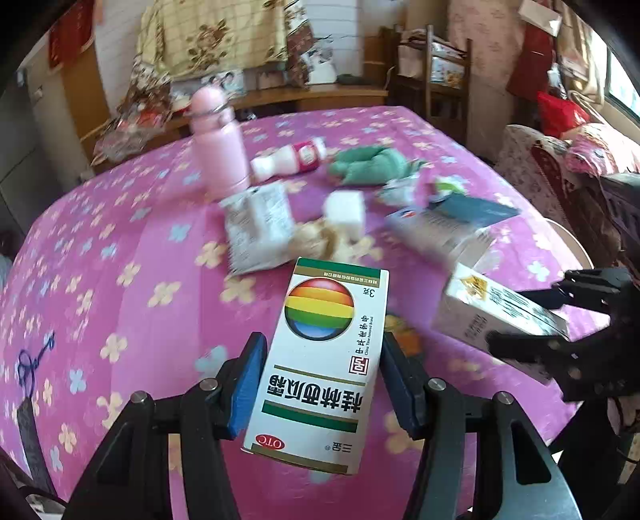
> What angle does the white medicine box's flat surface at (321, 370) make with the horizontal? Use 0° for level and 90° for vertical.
3 degrees
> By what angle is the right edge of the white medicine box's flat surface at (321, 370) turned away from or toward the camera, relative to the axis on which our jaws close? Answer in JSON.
{"direction": "toward", "degrees": 1}
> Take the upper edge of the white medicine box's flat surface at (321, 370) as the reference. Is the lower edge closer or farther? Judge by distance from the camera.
closer
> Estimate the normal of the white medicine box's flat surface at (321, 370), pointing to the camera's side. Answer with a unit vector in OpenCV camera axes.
x=0.00, y=-0.63, z=-0.78
